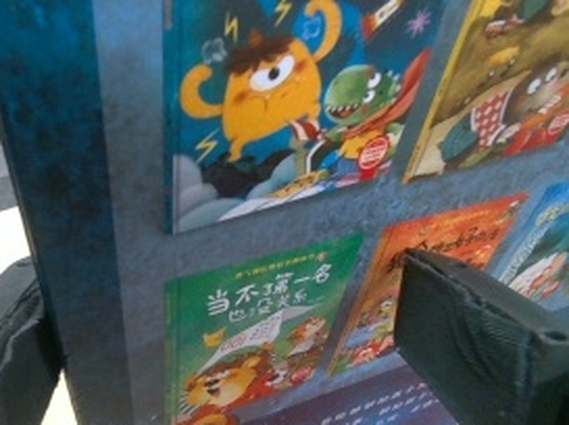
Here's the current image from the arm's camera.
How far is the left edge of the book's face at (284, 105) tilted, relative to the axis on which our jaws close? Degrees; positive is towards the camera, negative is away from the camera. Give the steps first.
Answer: Normal (right, down, forward): [0.49, 0.52, -0.70]
Line between the fingertips: [0.98, 0.01, 0.21]
Result: 19
